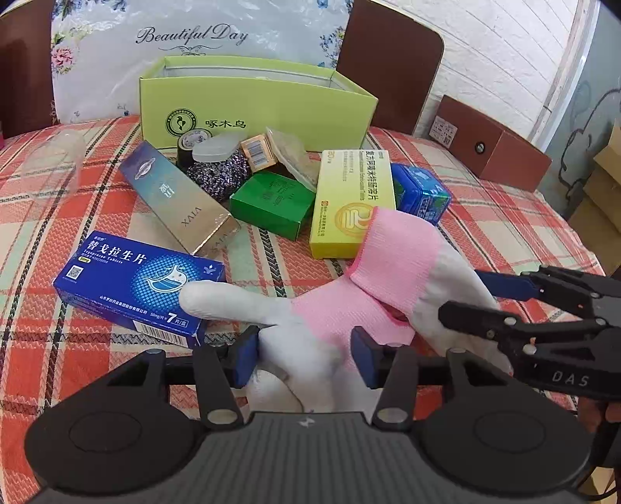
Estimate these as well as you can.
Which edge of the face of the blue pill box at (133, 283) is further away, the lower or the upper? Upper.
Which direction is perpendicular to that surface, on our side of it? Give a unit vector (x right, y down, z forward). x=0.22, y=-0.71, z=-0.67
